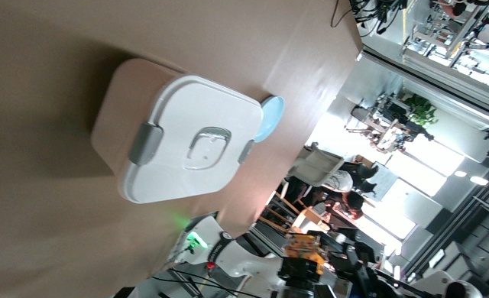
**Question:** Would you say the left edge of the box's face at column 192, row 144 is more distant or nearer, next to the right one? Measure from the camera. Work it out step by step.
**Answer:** Normal (right, down, forward): [0.75, 0.52, -0.41]
Result: nearer

